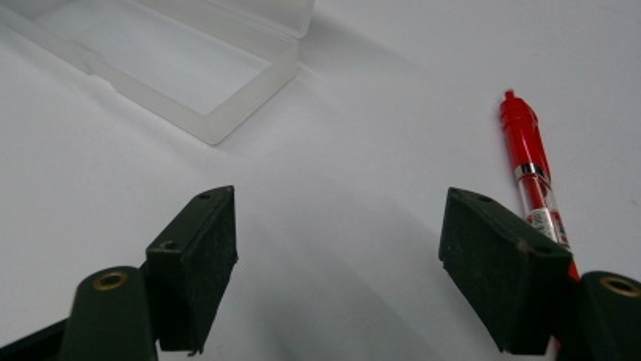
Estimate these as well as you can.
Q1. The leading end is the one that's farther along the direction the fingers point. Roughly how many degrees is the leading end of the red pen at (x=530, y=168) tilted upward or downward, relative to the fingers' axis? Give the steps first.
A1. Ends: upper (x=509, y=90); lower (x=553, y=251)
Axis, lower to upper (right, down, forward): (0.14, -0.80, 0.58)
Fingers: (-0.05, -0.30, 0.95)
Result: upward by 37°

